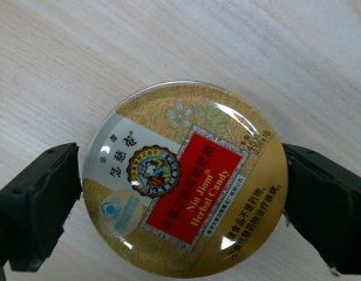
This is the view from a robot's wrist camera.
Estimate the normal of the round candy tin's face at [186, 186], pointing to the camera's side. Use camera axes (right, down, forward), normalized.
x=0.08, y=0.19, z=-0.98
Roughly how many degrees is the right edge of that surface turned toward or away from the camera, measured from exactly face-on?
away by 6°
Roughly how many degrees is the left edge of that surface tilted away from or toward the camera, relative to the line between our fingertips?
away by 2°
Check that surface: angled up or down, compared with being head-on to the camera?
down
